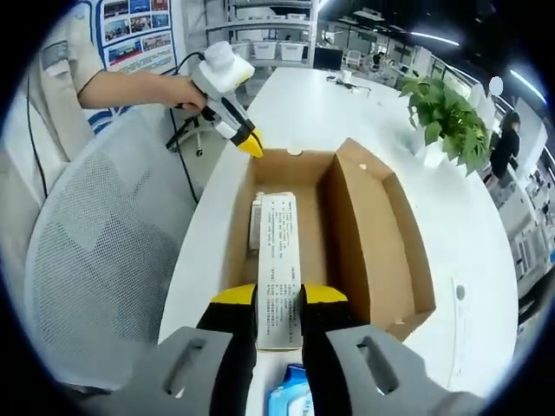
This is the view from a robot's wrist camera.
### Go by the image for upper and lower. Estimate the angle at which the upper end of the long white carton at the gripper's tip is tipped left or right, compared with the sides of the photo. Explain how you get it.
Ends: upper (280, 192); lower (277, 351)
Result: right by 1 deg

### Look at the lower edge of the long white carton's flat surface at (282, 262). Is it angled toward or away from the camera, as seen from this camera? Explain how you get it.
Normal (right, down, forward): [-0.03, -0.62, -0.79]
Result: toward

